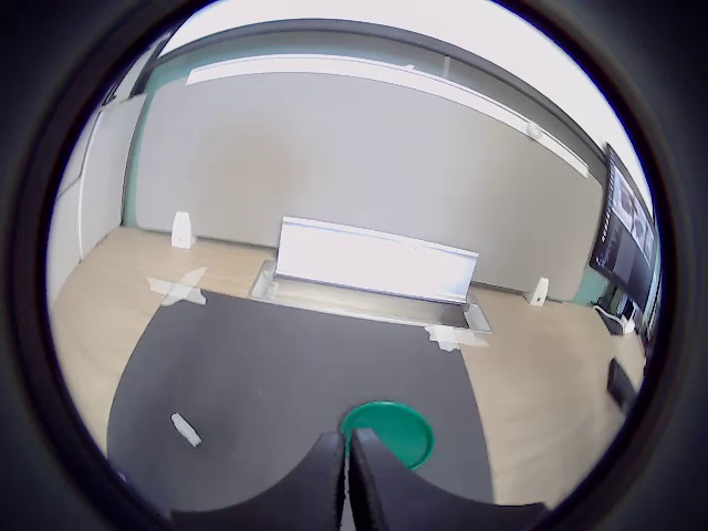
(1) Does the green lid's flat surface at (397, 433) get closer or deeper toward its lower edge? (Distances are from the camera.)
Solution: closer
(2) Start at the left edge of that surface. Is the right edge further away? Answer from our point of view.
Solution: yes
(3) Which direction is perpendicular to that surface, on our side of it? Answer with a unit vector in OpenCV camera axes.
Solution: x=0.18, y=-0.86, z=-0.48
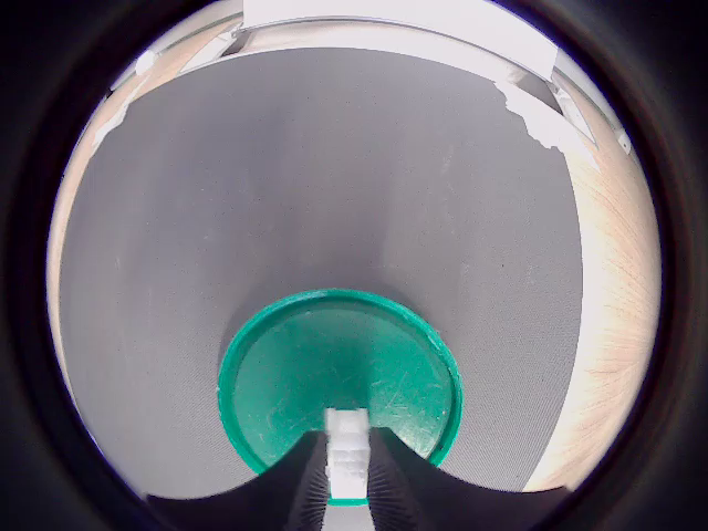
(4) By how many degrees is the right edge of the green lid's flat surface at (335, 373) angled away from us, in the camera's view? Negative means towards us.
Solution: -3
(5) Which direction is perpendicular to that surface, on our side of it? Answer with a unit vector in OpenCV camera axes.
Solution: x=0.00, y=-0.19, z=-0.98
